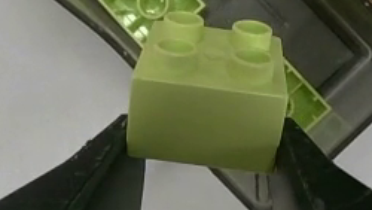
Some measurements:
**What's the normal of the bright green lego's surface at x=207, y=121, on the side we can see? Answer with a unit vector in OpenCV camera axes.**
[-0.09, 0.45, -0.89]

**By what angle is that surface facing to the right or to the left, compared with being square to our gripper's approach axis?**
Left by 2°

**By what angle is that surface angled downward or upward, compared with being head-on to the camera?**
Down by 28°

